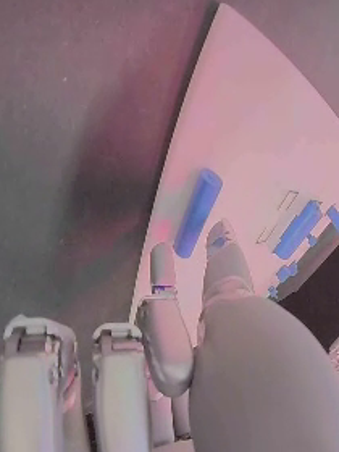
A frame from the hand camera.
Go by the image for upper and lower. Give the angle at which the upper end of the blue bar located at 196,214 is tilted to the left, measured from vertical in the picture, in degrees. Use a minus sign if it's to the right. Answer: -22
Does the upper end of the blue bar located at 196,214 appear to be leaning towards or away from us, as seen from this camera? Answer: Towards.
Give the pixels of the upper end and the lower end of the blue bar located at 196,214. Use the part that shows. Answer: 214,172 and 179,256
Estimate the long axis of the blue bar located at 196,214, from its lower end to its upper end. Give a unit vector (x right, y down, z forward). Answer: [0.30, -0.74, -0.60]
